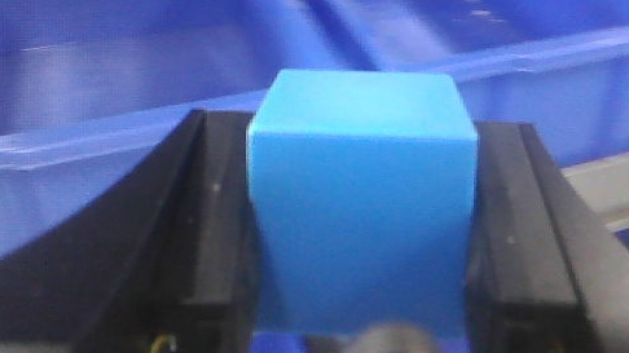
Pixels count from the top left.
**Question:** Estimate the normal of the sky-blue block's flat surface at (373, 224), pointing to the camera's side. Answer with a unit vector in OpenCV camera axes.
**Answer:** x=-0.06, y=0.56, z=-0.82

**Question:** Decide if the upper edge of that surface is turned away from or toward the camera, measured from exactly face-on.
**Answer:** toward

